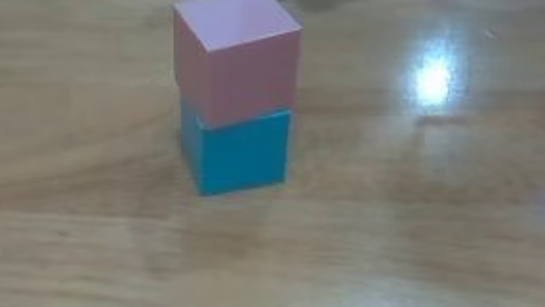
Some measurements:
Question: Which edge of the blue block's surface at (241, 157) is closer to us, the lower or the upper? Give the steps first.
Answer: Normal (right, down, forward): [0.33, 0.63, -0.71]
Result: upper

